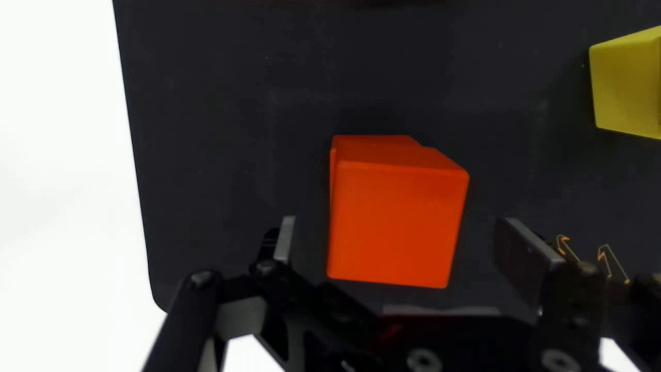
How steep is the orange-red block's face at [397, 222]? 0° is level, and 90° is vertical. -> 1 degree.
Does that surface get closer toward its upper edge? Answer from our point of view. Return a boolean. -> True
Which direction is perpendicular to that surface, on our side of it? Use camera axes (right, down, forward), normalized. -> [-0.07, 0.32, -0.95]
